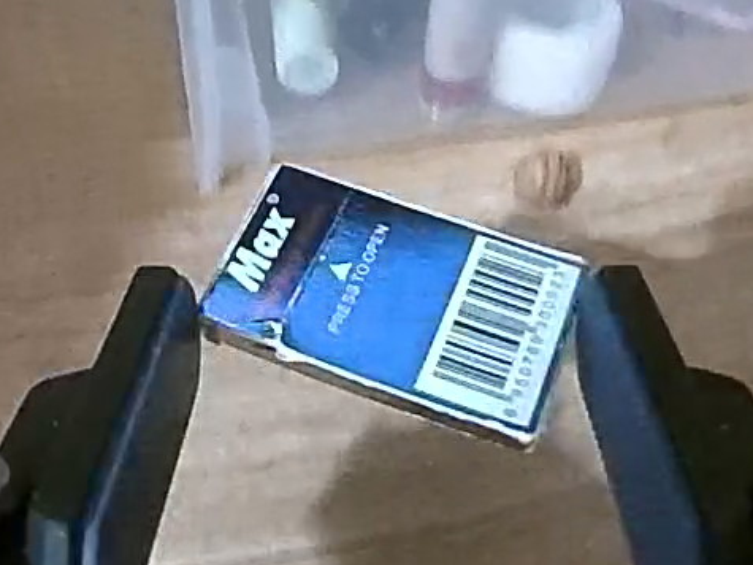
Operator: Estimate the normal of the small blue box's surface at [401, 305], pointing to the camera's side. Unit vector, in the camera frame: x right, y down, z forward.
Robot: [0.03, -0.46, -0.89]
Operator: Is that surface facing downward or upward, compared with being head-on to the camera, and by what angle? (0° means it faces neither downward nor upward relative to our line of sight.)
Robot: up by 26 deg
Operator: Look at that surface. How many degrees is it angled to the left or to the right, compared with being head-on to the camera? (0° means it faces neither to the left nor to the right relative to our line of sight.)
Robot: right by 3 deg
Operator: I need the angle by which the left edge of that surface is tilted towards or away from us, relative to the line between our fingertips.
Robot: towards by 2 deg
